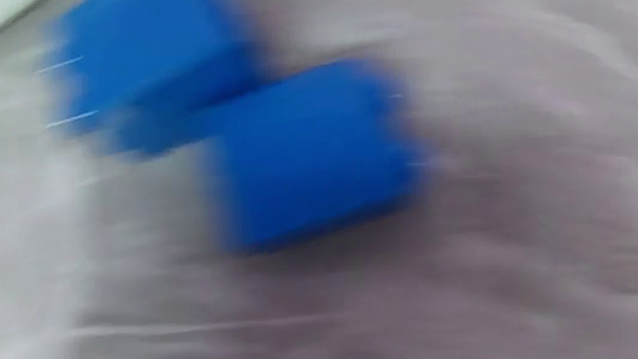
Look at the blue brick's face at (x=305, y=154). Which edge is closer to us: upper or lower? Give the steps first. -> Normal (right, down, forward): (-0.13, -0.22, -0.97)
Result: Lower.
